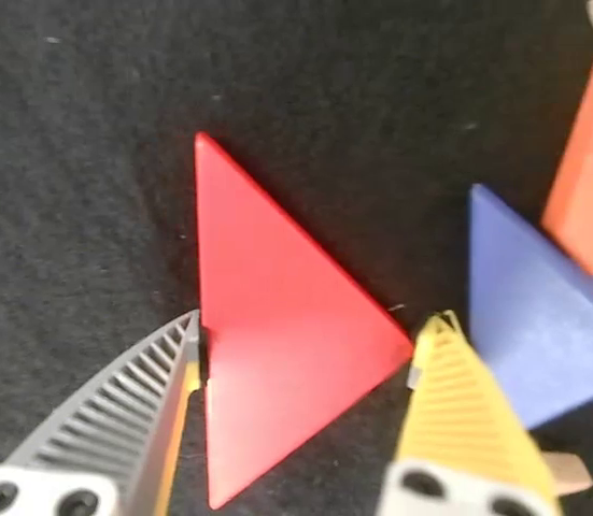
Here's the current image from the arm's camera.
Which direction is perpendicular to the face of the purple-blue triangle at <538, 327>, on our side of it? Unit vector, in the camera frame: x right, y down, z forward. [-0.58, 0.34, -0.74]
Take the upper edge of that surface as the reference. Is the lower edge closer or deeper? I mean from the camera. deeper
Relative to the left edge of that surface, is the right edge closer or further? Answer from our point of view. closer
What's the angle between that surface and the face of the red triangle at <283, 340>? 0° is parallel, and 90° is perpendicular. 38 deg
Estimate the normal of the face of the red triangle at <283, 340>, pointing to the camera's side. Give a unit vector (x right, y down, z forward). [0.06, 0.37, -0.93]
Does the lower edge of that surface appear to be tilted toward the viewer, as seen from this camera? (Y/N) N
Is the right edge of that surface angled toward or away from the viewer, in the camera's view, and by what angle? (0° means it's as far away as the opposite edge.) 2 deg away from the viewer
